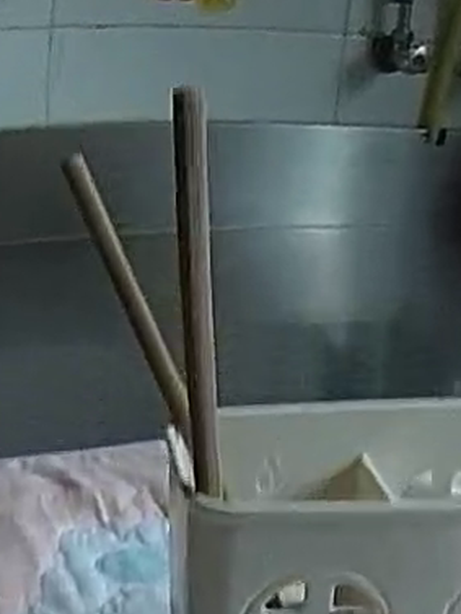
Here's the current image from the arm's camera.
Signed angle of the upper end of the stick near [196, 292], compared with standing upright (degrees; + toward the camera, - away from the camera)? 5
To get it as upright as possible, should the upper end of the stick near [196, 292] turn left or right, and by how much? turn it right by 5°
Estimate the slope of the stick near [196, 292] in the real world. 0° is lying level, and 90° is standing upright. 83°
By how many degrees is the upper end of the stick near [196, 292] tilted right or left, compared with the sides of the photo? left by 2°
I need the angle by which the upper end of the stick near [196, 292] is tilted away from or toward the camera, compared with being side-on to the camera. toward the camera by 25°
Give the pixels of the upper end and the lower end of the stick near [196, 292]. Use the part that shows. [190, 88] and [208, 498]
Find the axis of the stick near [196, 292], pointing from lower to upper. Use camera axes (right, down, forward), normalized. (-0.03, -0.91, -0.42)
